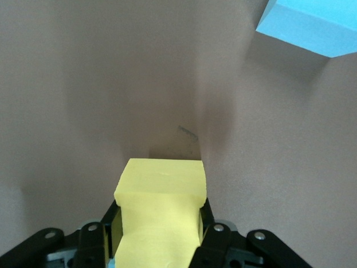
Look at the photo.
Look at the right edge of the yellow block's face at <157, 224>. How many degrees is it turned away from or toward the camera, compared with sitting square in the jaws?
Toward the camera by 3 deg
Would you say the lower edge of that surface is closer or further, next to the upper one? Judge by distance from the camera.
Further
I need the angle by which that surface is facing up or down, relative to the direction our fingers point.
Down by 7 deg
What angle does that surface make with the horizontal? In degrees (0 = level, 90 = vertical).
6 deg
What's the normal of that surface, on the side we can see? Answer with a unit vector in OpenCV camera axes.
[-0.03, 0.22, -0.98]
